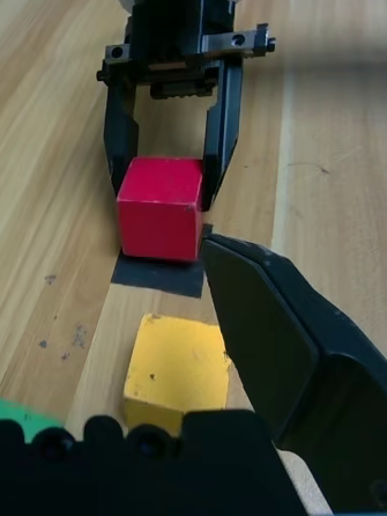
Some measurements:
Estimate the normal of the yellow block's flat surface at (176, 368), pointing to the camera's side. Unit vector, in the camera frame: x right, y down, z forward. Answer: (0.08, -0.61, -0.79)
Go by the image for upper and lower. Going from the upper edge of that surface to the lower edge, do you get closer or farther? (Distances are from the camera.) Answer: closer
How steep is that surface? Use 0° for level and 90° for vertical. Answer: 2 degrees
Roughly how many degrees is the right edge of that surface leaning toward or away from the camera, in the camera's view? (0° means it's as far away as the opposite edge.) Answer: away from the camera by 4 degrees
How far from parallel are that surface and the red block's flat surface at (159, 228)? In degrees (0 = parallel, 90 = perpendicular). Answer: 81 degrees
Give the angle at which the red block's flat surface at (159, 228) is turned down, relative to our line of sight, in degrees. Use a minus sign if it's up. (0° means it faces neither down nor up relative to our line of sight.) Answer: 40
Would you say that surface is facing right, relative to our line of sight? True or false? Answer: false
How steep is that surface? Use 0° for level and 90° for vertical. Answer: 80 degrees
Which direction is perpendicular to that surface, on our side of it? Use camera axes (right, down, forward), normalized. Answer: (-0.14, 0.67, -0.73)
